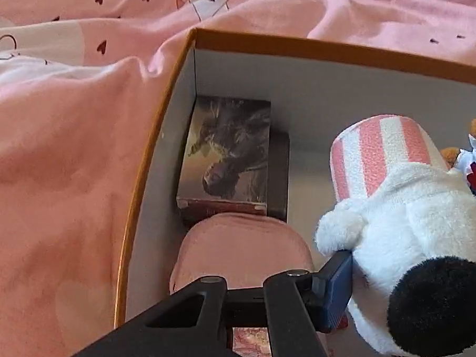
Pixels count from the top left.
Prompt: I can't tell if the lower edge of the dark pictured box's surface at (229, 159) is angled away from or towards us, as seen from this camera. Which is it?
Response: Towards

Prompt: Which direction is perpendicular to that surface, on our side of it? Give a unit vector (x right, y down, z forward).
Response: x=0.01, y=-0.54, z=-0.84

